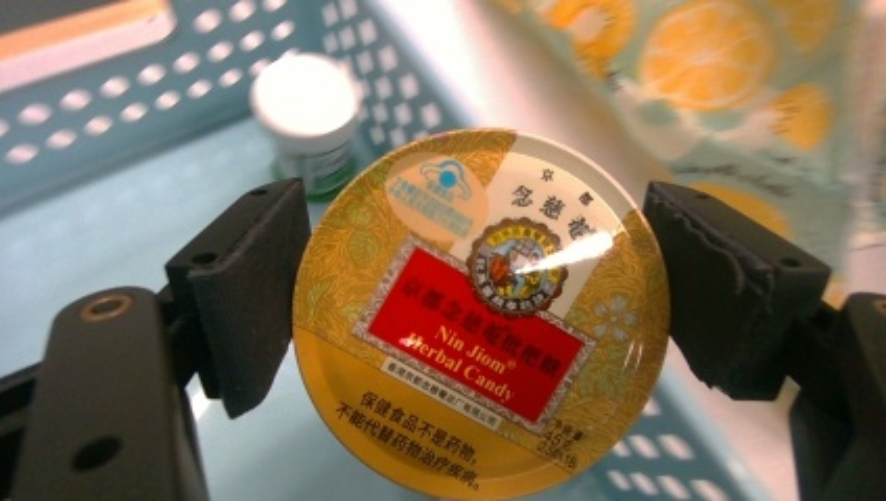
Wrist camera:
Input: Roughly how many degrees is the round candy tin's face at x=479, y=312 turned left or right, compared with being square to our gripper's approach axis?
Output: 3 degrees right
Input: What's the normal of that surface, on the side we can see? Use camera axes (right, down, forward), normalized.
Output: (0.04, 0.05, -1.00)
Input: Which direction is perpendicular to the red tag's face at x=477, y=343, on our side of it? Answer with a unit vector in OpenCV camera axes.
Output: (0.04, 0.07, -1.00)
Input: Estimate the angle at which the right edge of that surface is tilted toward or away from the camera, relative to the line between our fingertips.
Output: 2 degrees away
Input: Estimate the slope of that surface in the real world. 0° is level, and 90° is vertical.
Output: 26 degrees
